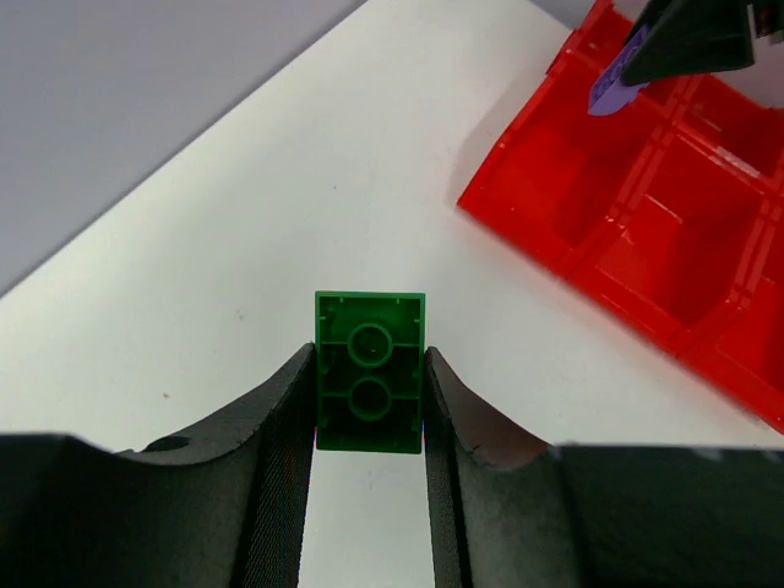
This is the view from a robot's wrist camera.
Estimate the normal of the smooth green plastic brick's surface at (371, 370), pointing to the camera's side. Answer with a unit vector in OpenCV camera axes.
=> [-0.08, 0.05, -1.00]
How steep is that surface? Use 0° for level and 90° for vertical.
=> 27 degrees
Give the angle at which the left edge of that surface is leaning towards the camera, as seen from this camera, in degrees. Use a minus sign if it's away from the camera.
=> -7
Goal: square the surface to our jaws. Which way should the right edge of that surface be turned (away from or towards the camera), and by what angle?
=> turn it 4 degrees away from the camera
